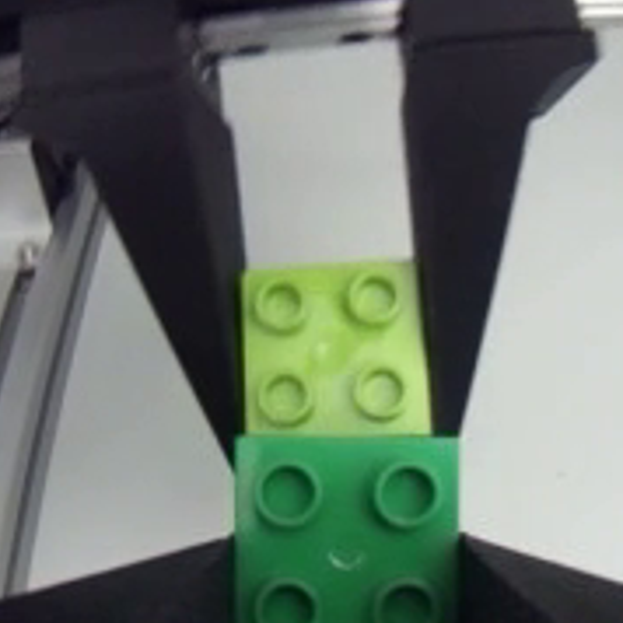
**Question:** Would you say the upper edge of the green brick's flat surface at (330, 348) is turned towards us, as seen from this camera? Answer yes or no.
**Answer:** No

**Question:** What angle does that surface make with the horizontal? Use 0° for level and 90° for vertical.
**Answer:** 26°

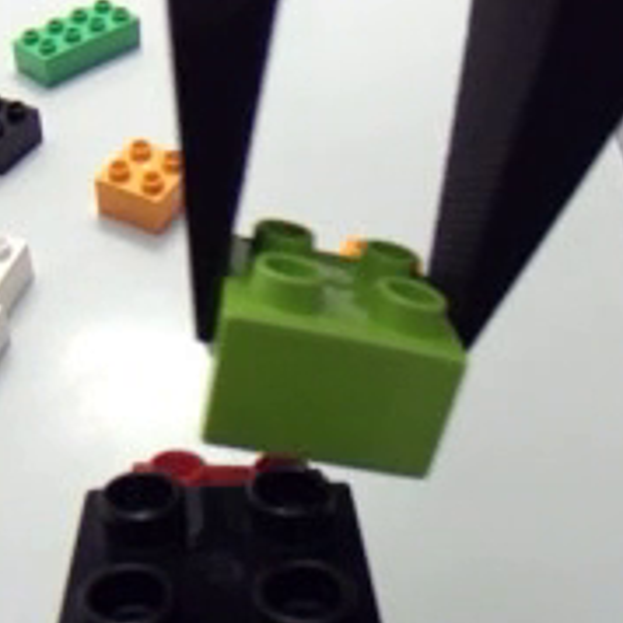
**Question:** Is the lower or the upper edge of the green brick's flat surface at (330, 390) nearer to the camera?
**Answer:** Upper

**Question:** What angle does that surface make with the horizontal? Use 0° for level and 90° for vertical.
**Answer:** 66°

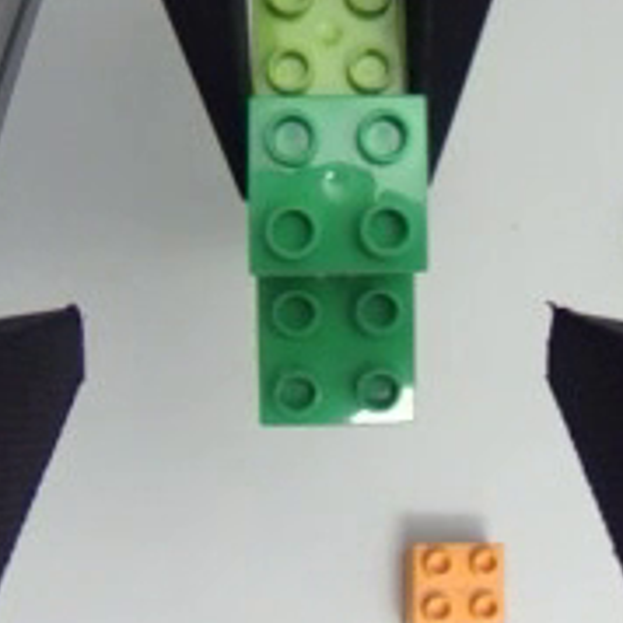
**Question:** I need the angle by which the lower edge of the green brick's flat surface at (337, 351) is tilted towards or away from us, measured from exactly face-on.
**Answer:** 16° away

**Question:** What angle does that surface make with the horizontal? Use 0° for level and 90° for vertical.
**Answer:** 37°

